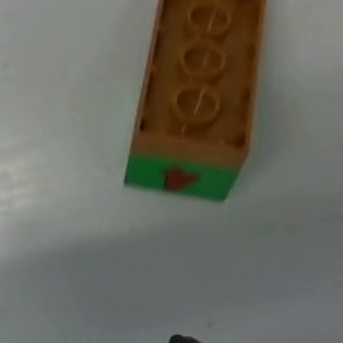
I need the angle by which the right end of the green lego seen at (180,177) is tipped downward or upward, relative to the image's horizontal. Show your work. Ends: right (234,186); left (127,168)
Result: 10° downward
